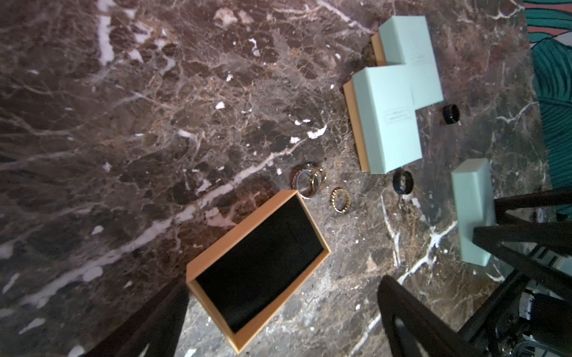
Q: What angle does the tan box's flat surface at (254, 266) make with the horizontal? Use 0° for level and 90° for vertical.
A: 1 deg
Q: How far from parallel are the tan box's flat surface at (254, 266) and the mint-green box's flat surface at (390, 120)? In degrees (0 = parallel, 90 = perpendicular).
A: 3 deg
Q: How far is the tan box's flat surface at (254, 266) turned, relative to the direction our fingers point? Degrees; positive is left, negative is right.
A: -30
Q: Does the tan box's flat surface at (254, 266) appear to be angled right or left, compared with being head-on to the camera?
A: right
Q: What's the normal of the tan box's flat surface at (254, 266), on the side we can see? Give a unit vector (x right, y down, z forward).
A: (0.46, -0.03, -0.89)
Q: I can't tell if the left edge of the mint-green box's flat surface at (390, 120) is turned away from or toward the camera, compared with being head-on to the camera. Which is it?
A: toward
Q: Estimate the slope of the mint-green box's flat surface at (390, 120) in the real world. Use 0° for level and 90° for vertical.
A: 2 deg
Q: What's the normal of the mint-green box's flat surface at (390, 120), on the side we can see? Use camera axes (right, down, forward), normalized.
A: (0.44, 0.01, -0.90)
